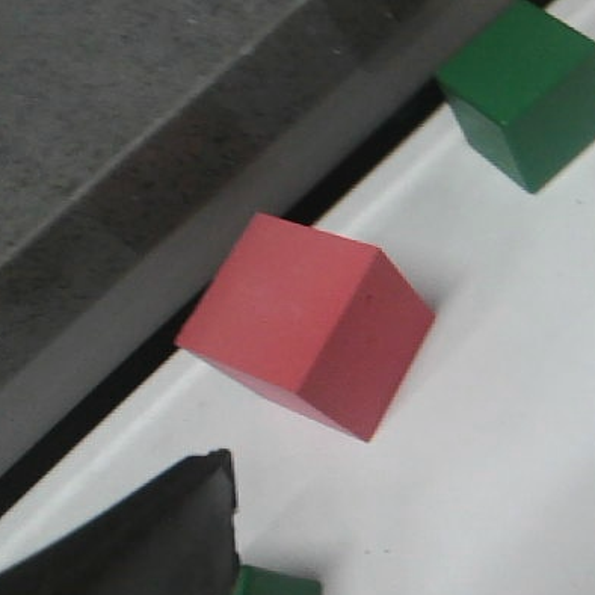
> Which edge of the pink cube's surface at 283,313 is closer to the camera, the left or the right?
Right
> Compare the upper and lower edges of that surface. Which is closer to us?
Lower
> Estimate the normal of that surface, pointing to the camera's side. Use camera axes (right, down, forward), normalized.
x=-0.50, y=-0.44, z=-0.74
